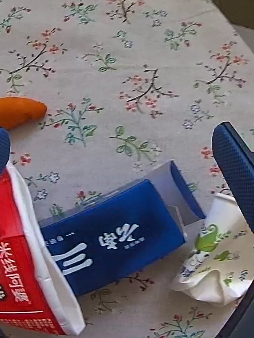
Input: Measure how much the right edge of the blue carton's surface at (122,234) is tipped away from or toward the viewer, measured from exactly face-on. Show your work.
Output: Normal (right, down, forward): (0.10, -0.17, -0.98)
Result: 5 deg away
